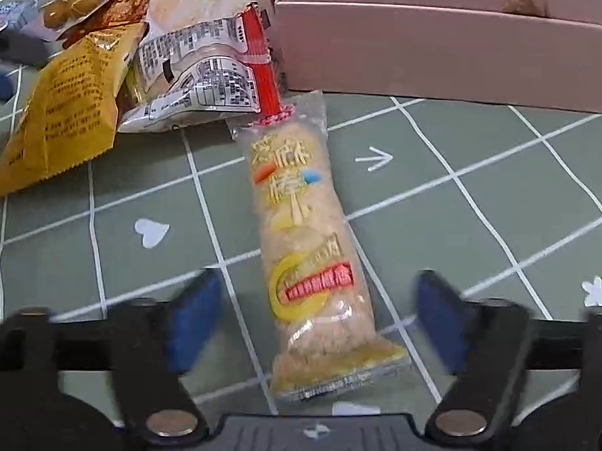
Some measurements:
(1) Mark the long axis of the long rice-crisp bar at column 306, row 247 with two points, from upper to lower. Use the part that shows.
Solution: column 276, row 98 and column 337, row 394
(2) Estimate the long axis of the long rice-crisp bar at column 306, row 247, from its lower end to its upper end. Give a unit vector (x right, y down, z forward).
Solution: [-0.17, -0.83, 0.54]
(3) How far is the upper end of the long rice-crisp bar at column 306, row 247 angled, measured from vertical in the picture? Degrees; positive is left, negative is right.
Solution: 12
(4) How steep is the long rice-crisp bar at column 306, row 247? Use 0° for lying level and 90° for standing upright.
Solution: 1°
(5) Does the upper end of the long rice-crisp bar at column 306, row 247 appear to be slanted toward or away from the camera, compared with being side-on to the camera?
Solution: away from the camera
